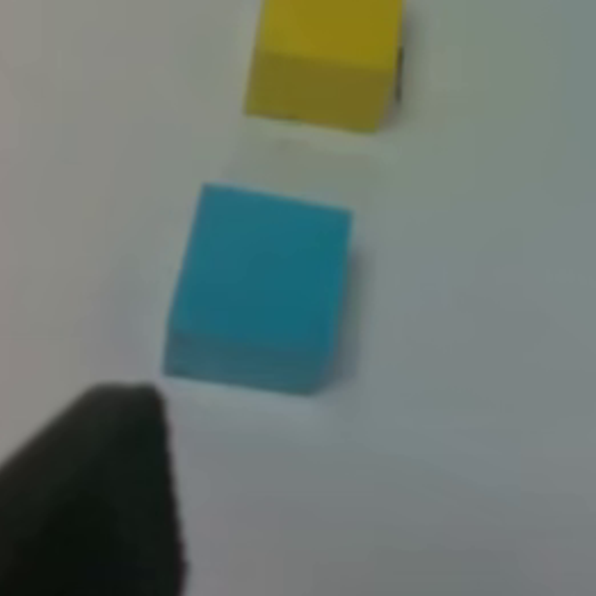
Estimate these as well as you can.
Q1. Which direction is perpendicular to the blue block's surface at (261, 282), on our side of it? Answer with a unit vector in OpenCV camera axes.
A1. [0.12, -0.35, -0.93]

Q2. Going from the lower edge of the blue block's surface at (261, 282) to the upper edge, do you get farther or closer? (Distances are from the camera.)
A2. Farther

